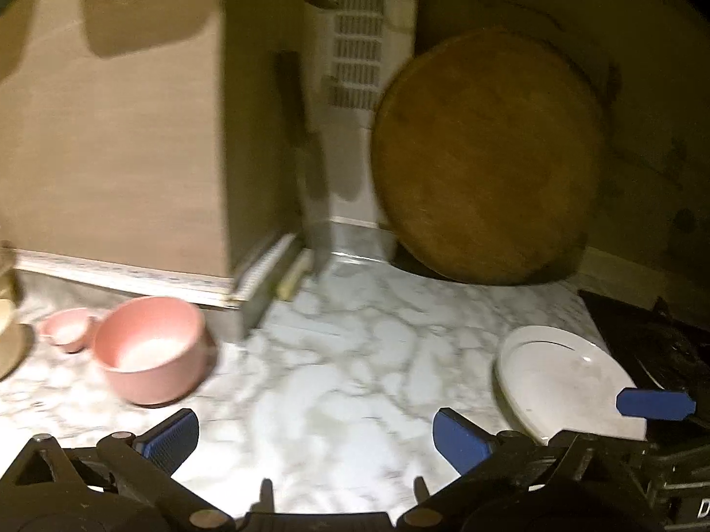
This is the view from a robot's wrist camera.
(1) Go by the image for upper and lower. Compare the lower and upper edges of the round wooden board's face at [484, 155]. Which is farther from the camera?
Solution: lower
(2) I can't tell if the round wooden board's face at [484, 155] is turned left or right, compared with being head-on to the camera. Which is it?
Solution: right
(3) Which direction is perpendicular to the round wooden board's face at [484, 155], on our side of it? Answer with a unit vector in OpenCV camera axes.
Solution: (0.10, 0.53, -0.84)
